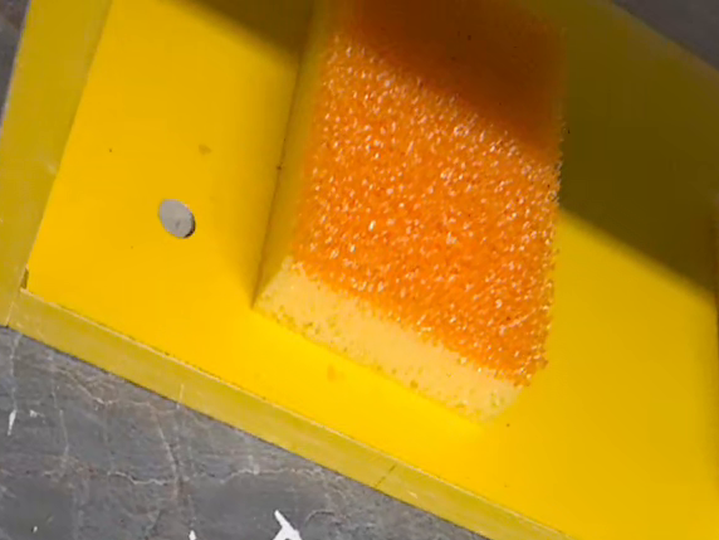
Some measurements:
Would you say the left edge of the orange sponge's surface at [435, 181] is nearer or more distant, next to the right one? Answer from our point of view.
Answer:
Nearer.
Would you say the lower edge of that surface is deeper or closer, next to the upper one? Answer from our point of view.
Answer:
Closer.
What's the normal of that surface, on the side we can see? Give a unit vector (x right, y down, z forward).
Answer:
(0.53, -0.58, -0.62)
